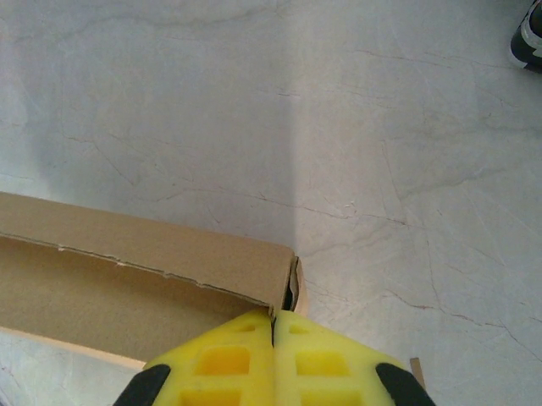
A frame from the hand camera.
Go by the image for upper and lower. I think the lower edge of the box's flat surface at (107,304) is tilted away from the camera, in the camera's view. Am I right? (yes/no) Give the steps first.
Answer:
Normal (right, down, forward): x=-0.03, y=-0.53, z=-0.84
Result: no
